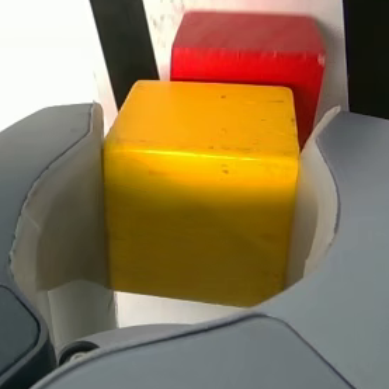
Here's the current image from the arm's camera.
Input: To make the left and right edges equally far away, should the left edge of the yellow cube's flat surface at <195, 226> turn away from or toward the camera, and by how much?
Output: Turn it toward the camera by 7°
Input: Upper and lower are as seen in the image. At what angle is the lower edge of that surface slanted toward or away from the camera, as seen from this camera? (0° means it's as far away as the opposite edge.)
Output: Away by 32°
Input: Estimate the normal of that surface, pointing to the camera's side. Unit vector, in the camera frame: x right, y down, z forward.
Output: x=-0.11, y=0.48, z=-0.87
